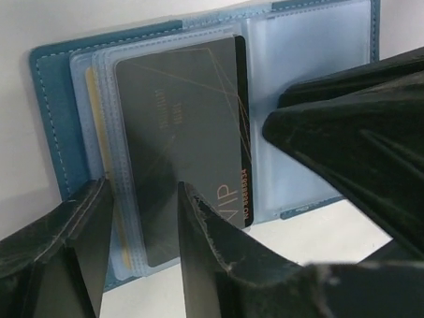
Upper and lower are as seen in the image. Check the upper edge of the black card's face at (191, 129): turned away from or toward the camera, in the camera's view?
toward

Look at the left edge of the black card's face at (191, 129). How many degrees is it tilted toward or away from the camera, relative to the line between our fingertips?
24 degrees toward

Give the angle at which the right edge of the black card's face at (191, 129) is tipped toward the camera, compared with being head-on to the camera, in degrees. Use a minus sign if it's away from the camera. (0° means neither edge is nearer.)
-29

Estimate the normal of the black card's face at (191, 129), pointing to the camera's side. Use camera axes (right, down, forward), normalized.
(0.51, 0.30, -0.80)

